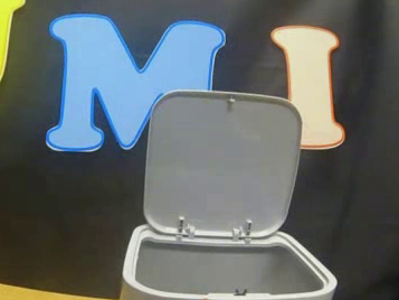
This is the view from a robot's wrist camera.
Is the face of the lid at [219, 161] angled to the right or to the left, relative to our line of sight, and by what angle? right by 11°
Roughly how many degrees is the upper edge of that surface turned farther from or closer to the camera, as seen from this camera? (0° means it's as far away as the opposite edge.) closer by 14°
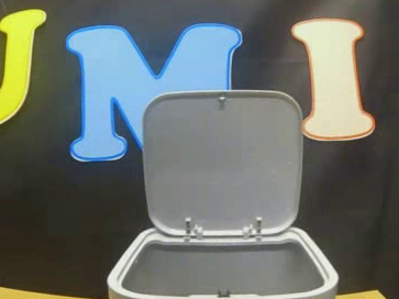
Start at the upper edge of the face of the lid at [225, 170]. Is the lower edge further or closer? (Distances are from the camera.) further
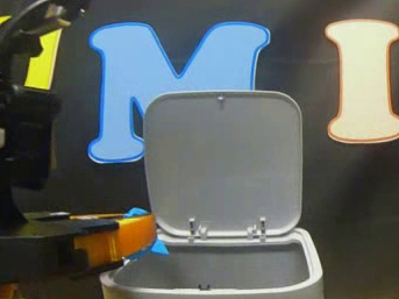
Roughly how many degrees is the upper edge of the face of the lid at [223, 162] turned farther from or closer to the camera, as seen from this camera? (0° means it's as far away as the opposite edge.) closer by 12°
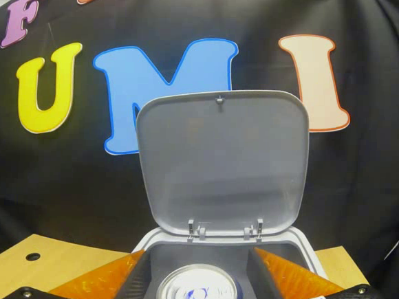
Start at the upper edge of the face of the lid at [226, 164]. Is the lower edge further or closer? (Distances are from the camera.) further
